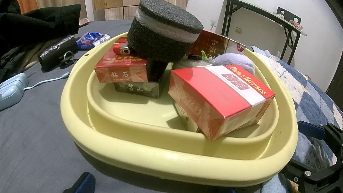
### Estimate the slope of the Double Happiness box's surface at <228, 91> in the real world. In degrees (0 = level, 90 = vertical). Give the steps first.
Normal (right, down, forward): (0.15, -0.77, -0.62)
Up: (0.12, -0.75, -0.65)
Result: 3°.

